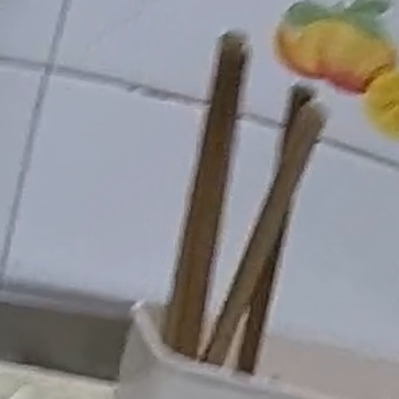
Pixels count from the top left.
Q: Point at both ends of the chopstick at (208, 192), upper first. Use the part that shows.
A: (237, 32) and (177, 355)
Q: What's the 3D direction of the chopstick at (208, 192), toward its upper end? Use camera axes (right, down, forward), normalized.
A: (0.17, -0.94, -0.29)
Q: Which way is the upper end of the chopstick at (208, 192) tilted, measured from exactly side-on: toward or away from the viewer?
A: toward the viewer
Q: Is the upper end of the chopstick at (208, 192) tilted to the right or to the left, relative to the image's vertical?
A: to the right
